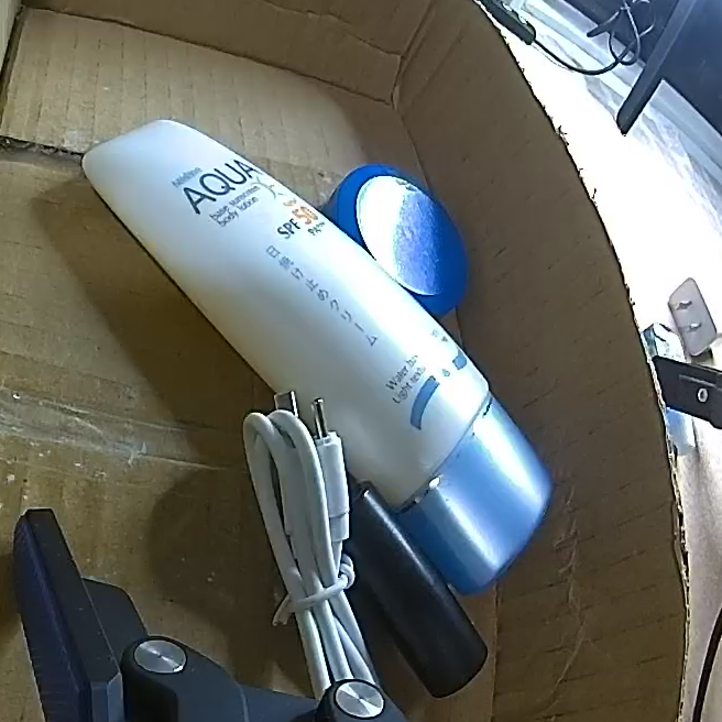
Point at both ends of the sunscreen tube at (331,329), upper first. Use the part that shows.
(114,122) and (513,562)
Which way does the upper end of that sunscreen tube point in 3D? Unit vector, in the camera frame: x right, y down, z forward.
(-0.69, -0.72, 0.06)
